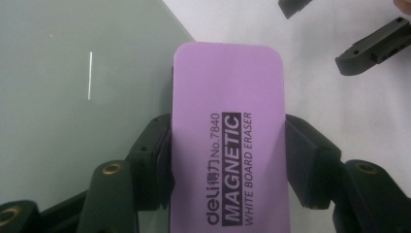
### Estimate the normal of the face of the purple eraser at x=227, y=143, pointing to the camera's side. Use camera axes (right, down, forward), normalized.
[0.12, -0.14, -0.98]

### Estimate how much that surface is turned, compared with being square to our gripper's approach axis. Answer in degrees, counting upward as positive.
26

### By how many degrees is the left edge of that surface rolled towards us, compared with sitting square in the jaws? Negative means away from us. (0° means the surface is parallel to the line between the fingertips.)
7

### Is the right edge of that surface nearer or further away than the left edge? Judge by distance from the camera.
Further away.

